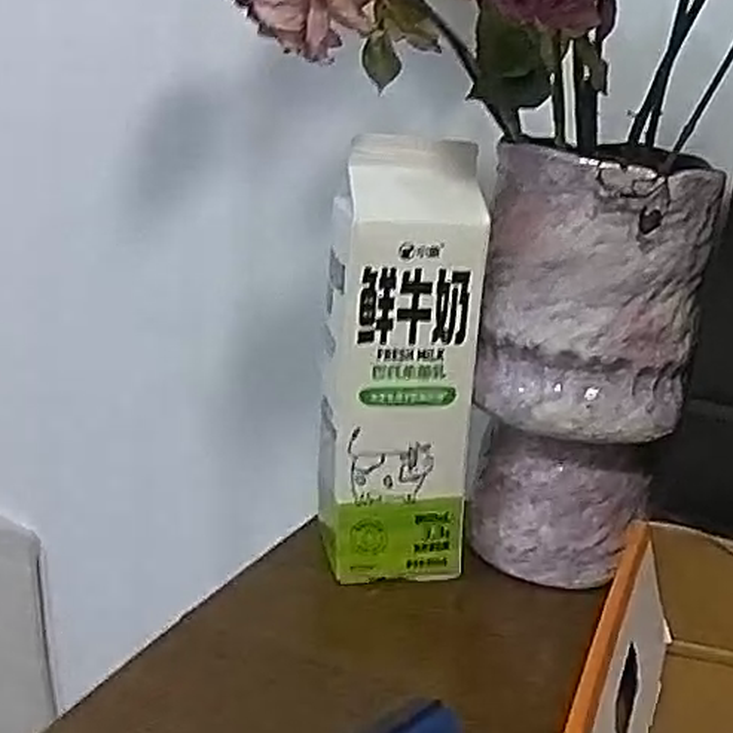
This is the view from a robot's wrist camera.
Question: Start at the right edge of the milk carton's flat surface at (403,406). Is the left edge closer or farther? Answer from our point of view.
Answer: closer

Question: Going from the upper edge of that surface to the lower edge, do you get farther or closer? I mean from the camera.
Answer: farther

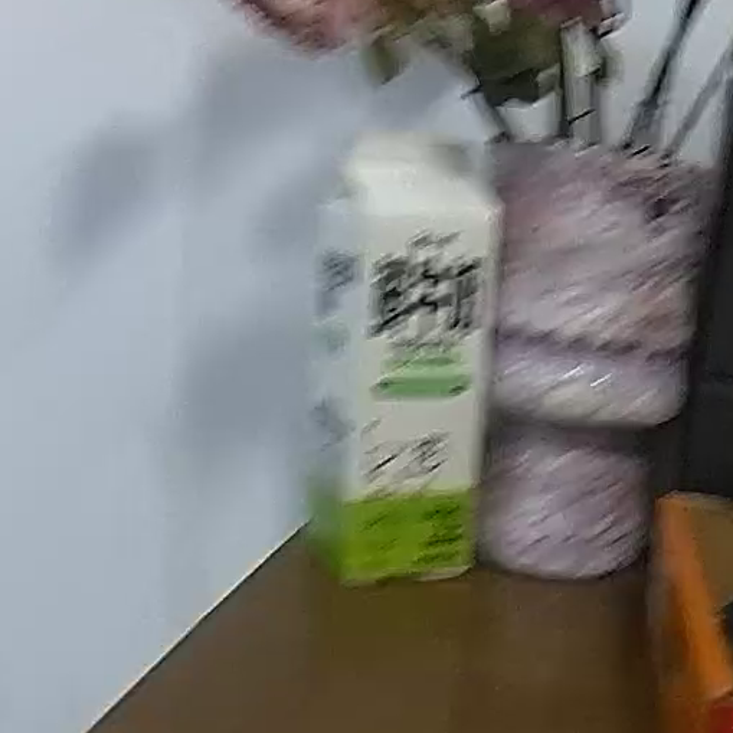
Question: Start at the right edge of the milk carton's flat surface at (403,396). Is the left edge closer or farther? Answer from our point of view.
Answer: closer

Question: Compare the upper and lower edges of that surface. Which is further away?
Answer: lower

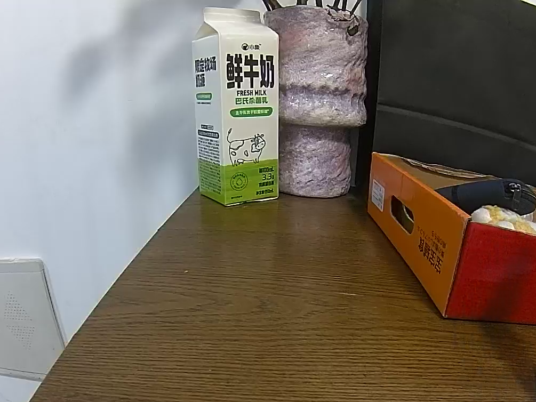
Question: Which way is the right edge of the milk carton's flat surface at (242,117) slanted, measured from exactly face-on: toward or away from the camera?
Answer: away

